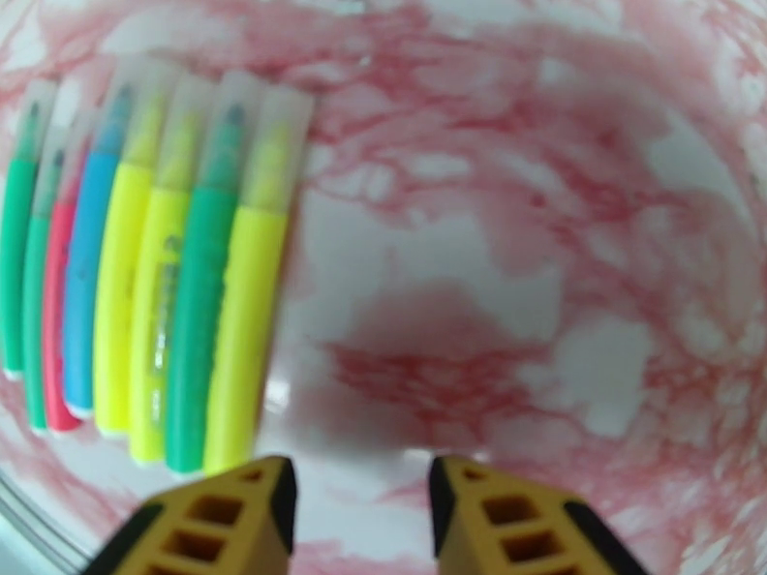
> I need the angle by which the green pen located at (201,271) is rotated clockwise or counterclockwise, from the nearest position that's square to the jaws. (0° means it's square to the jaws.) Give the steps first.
Ends: upper (246,72); lower (187,473)
Axis, lower to upper (right, down, forward): x=0.18, y=-0.98, z=-0.05
Fingers: x=-0.04, y=-0.47, z=0.88
Result: CW by 12°
